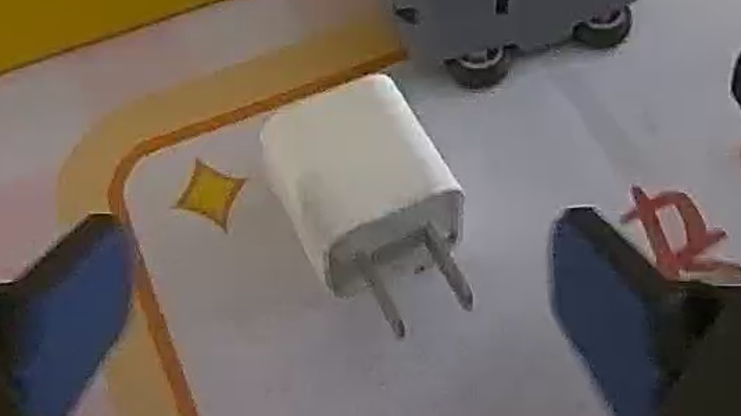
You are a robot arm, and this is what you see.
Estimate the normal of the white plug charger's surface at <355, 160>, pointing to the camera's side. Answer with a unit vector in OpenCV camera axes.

(-0.08, -0.51, -0.86)

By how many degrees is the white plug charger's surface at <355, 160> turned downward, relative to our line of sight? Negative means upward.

-34

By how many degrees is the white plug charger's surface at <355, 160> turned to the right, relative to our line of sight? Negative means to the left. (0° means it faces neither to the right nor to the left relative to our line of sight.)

-6

